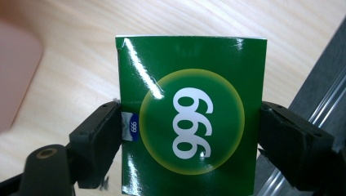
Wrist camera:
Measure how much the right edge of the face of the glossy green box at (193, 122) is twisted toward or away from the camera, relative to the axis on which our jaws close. 2 deg toward
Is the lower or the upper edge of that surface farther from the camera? lower
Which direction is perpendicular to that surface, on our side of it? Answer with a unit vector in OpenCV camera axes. (-0.02, 0.14, -0.99)
